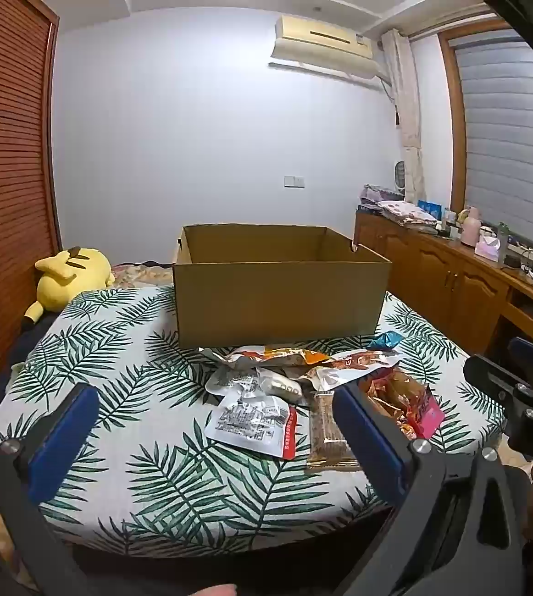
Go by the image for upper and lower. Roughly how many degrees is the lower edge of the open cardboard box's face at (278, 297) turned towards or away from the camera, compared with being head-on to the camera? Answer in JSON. {"direction": "away", "degrees": 29}
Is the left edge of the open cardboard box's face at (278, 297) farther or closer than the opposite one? Closer.
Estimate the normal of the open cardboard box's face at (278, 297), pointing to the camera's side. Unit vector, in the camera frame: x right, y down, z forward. x=0.23, y=0.47, z=-0.85
